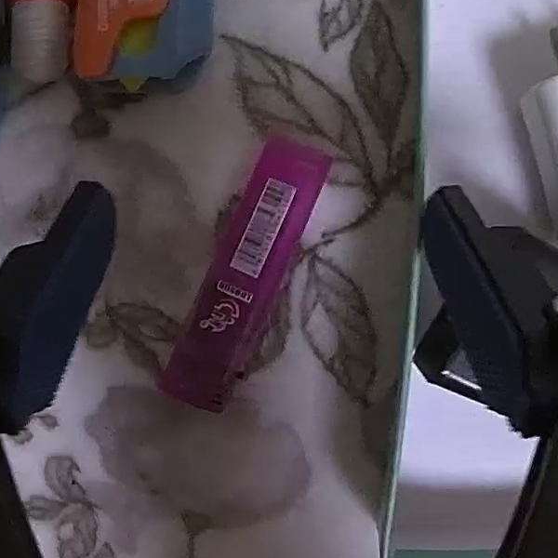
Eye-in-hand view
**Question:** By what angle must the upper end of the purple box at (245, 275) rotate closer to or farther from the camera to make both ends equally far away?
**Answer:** turn it farther from the camera by 7 degrees

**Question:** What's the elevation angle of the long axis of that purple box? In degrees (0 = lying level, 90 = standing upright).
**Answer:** 0 degrees

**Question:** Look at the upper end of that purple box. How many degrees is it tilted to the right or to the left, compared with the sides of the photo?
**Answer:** to the right by 20 degrees

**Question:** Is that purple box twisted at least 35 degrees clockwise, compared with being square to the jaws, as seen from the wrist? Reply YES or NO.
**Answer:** NO

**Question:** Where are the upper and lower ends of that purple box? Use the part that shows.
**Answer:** (293, 139) and (195, 408)

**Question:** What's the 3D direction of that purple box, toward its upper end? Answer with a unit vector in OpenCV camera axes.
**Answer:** (0.33, -0.94, -0.10)

